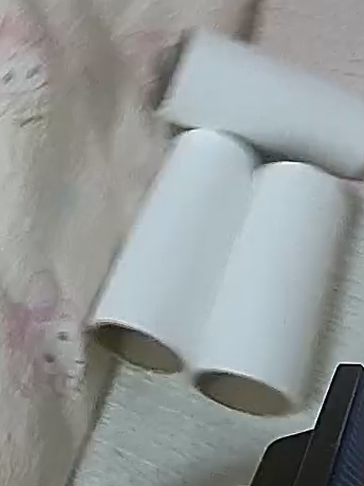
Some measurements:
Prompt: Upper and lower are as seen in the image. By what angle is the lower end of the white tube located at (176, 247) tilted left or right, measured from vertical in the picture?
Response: Left by 23 degrees.

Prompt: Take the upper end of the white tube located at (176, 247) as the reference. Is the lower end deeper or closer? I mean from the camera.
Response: Closer.

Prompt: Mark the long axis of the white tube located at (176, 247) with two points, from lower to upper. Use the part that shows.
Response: (130, 362) and (228, 135)

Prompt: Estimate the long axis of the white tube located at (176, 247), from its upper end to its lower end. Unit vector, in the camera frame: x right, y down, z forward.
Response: x=-0.37, y=0.81, z=-0.47

